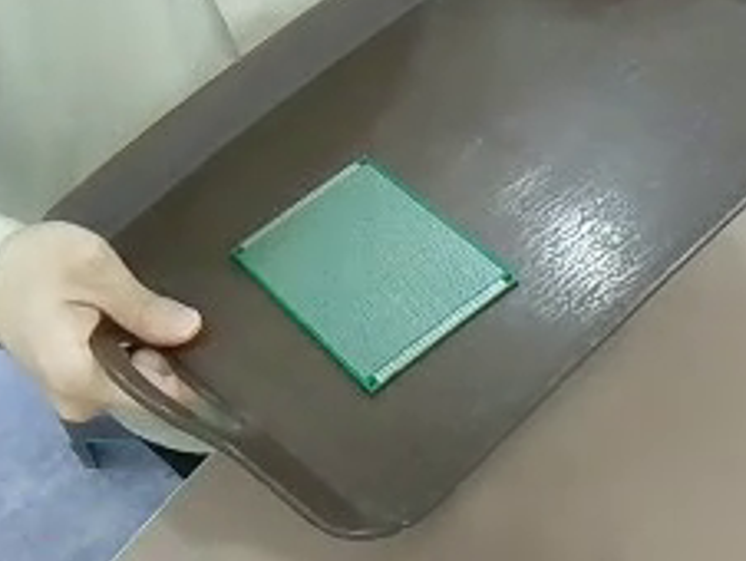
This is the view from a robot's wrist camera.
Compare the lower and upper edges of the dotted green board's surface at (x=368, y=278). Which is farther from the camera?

Upper.

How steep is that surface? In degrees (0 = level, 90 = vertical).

3 degrees.

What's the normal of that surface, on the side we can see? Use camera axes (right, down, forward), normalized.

(-0.26, -0.62, -0.74)

